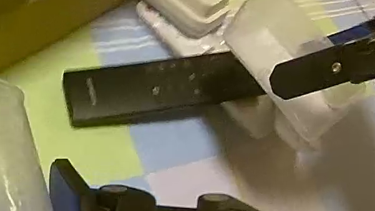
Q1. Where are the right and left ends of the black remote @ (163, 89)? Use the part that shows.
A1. (260, 68) and (65, 108)

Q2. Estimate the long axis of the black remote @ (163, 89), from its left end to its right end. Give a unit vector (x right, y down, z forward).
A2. [0.93, -0.19, 0.33]

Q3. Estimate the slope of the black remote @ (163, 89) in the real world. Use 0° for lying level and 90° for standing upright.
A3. 15 degrees

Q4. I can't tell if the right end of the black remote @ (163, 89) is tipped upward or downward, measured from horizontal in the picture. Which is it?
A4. upward

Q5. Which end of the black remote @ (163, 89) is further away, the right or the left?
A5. the right end

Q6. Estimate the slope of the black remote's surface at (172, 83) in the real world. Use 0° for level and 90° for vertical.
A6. 16 degrees

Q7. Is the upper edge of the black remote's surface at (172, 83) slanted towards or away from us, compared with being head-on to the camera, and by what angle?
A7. 29 degrees away from us

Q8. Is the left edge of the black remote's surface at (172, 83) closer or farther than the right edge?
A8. closer

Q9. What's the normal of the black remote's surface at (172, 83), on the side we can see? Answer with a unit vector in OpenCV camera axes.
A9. [0.21, -0.44, -0.87]

